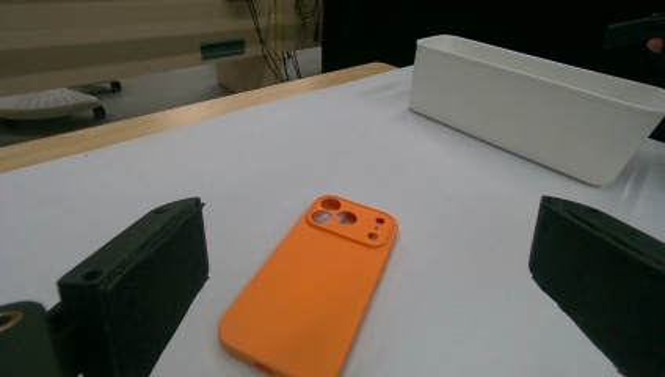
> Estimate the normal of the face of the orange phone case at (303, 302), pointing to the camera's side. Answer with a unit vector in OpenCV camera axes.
[0.08, -0.80, -0.60]
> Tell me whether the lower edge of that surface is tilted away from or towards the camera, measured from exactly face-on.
Towards the camera.
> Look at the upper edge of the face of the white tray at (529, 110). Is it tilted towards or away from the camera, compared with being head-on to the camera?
Towards the camera.
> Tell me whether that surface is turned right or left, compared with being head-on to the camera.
Left.
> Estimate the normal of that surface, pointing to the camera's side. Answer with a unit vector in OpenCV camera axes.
[-0.70, 0.41, -0.58]
